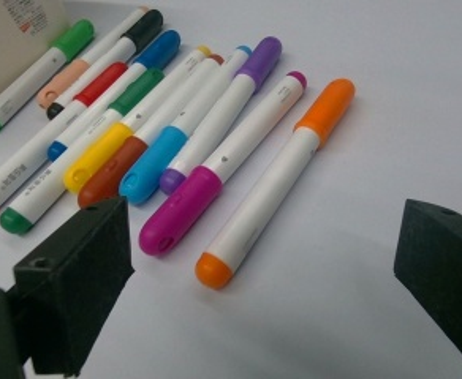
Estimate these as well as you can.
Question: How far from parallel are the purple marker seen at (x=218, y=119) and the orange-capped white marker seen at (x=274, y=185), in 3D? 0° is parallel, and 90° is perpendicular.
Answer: 6°.

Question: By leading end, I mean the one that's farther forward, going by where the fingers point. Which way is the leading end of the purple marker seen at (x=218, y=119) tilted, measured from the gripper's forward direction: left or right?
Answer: Right.

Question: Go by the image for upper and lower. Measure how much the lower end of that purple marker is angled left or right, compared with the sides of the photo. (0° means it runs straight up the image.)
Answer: Left by 37°.

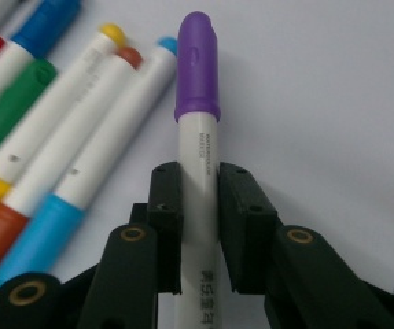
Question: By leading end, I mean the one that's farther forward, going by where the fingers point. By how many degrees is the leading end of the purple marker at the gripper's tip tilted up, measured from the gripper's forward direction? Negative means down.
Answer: 55

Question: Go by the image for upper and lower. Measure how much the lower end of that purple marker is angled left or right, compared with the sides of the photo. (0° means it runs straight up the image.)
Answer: Right by 1°.

